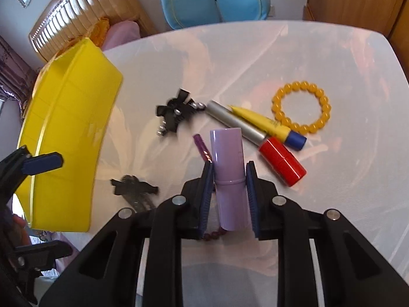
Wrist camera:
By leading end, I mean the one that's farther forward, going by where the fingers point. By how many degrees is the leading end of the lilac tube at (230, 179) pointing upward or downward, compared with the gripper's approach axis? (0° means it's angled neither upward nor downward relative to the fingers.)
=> Up by 75°.
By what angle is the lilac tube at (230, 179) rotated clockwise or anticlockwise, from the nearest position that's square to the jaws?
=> Anticlockwise by 8°.
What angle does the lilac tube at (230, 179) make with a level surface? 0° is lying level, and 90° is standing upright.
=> 24°.
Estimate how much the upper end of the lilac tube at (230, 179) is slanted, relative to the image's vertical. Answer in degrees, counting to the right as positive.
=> -8
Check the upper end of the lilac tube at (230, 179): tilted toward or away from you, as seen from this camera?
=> Toward.
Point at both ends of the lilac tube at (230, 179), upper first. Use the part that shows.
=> (224, 128) and (237, 230)
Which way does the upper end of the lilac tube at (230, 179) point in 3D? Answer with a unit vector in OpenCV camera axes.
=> x=-0.13, y=-0.98, z=-0.15
